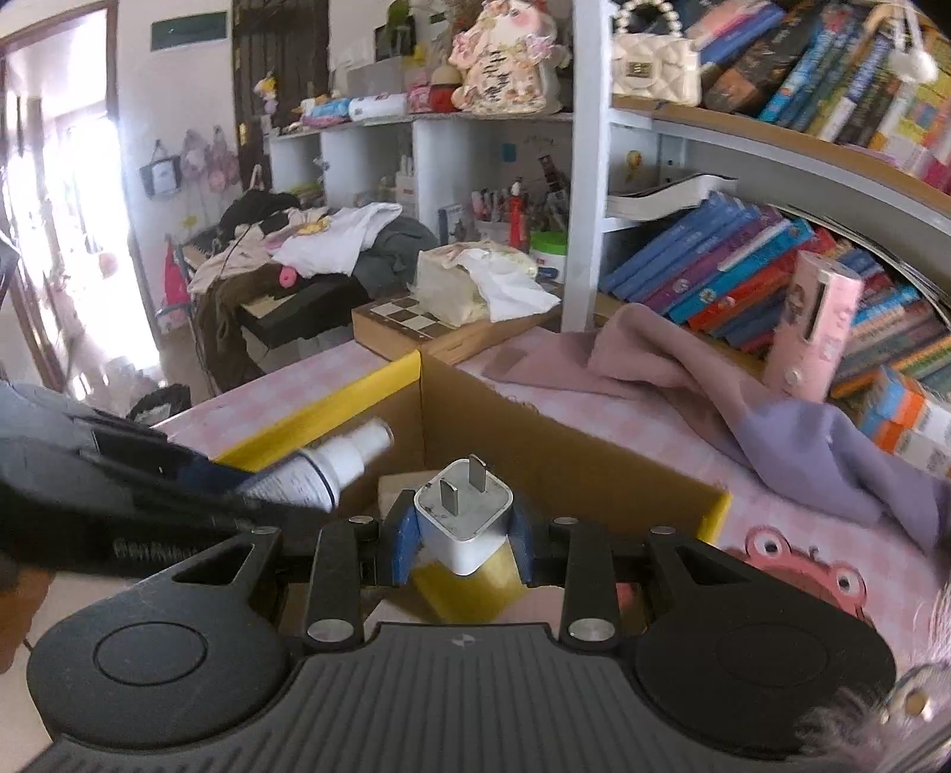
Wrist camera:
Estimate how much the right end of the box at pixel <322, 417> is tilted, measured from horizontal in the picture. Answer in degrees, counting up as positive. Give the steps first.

Ends: right <423, 362>; left <224, 473>
Result: 29

